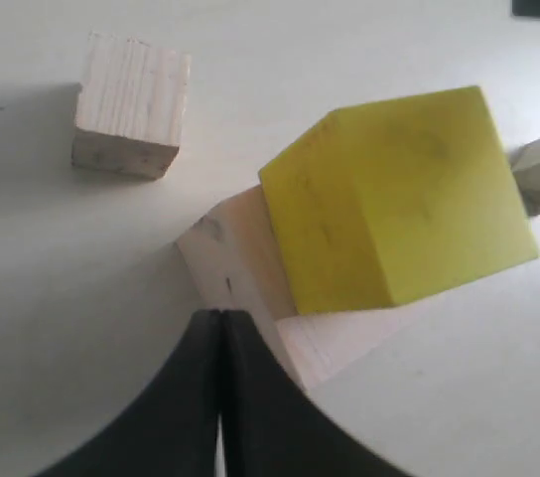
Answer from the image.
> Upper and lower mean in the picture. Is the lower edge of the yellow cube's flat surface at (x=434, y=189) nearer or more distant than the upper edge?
nearer
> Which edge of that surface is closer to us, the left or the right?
left
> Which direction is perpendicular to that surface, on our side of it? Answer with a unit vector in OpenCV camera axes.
[0.40, -0.18, -0.90]
